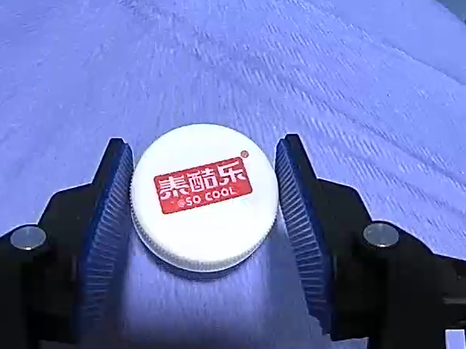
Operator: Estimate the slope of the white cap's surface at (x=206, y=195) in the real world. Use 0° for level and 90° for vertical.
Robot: 4°
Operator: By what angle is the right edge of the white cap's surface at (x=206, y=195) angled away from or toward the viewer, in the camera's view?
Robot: 6° away from the viewer
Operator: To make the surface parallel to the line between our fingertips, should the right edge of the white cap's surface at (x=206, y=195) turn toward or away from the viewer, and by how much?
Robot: Turn it 5° toward the viewer
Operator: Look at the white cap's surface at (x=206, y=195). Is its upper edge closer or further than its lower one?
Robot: Further
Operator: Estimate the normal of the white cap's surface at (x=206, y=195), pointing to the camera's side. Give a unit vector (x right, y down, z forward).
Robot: x=0.15, y=-0.30, z=-0.94
